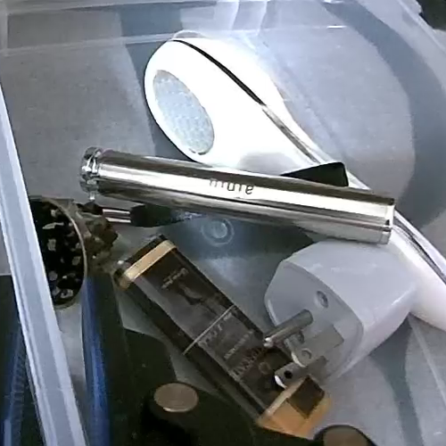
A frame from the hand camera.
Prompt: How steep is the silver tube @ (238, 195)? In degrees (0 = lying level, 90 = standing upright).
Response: 10°.

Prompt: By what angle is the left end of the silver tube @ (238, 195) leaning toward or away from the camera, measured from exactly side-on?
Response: 1° toward.

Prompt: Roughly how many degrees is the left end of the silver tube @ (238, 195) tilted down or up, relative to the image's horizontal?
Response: 10° up.

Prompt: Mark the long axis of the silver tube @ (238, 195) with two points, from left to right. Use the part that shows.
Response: (81, 168) and (393, 221)

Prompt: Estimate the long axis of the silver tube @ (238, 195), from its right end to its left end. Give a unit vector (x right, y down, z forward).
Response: (-0.98, -0.18, 0.00)

